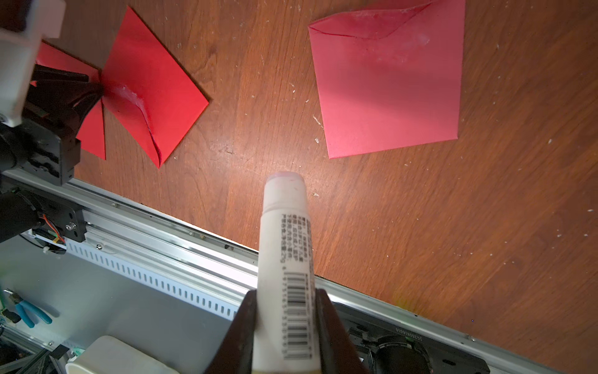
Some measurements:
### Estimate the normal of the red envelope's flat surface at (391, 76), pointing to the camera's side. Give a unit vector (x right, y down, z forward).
[-0.19, 0.40, -0.90]

